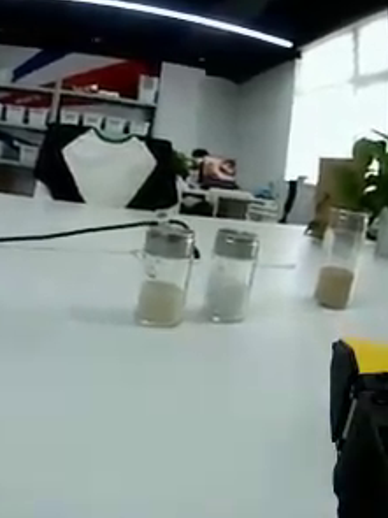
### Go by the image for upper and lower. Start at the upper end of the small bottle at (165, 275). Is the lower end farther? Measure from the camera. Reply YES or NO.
YES

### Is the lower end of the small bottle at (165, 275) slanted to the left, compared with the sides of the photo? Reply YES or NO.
YES

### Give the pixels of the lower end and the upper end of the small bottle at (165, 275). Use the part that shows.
(157, 327) and (172, 223)

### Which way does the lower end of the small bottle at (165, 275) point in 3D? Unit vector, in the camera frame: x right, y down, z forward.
[-0.14, 0.97, 0.19]

